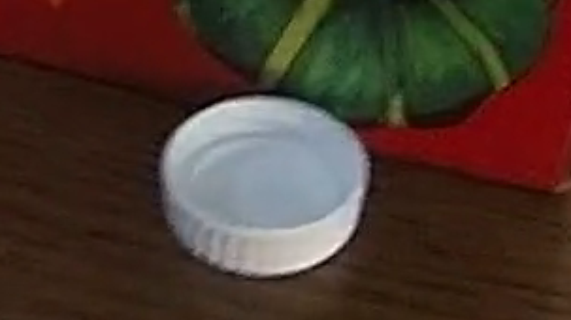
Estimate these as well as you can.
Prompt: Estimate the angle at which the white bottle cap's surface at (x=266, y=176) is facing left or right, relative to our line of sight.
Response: 1° right.

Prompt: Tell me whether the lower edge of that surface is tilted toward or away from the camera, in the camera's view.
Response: Toward the camera.

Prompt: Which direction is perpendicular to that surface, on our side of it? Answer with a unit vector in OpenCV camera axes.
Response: x=0.02, y=-0.67, z=-0.74

